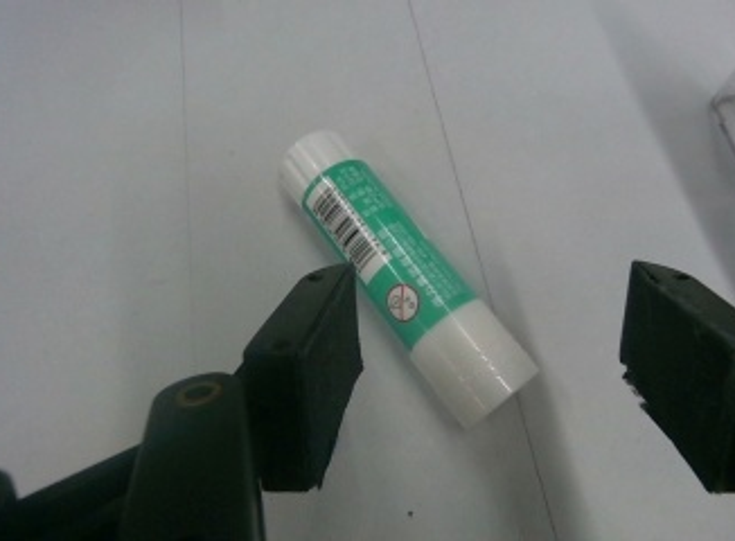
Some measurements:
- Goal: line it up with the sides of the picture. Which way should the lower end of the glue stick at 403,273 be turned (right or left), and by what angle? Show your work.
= Ends: lower 501,403; upper 303,138
Result: Turn it 37 degrees left
